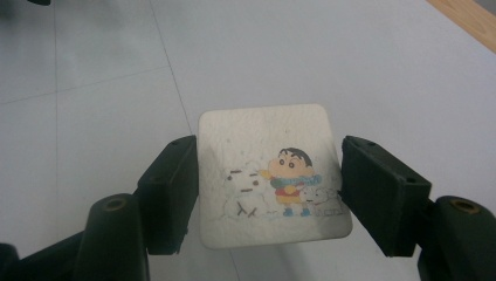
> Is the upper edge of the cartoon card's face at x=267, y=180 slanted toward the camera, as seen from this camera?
no
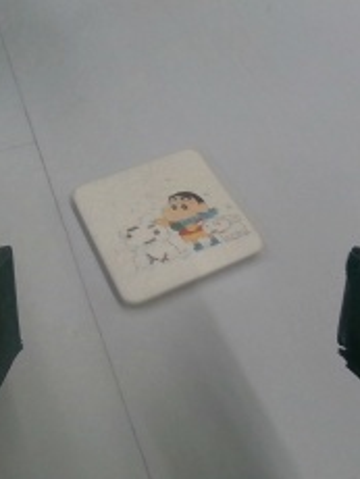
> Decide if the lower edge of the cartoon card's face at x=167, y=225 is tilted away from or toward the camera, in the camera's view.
toward
